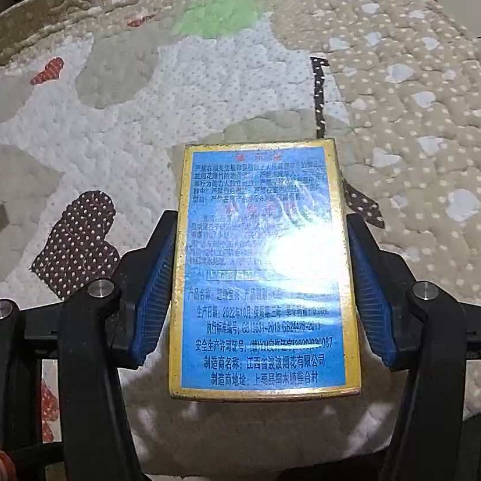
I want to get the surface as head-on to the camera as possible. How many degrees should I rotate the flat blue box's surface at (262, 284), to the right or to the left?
Turn it right by 1 degree.
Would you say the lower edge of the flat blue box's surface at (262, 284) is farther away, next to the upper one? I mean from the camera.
No.
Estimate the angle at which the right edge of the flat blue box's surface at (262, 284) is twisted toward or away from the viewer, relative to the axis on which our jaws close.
Toward by 2 degrees.
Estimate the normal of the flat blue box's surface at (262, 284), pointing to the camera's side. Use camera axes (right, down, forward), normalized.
[-0.08, -0.31, -0.95]
